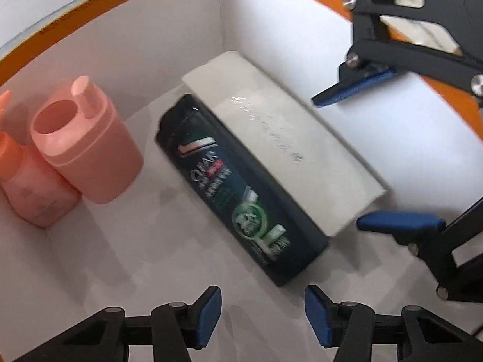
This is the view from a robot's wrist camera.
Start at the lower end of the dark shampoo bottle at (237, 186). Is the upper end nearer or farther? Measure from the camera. Farther
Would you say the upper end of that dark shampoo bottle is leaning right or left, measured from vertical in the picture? Left
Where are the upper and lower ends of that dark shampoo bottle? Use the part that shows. (170, 106) and (305, 268)
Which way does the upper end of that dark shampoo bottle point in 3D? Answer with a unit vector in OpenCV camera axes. (-0.62, -0.74, 0.26)
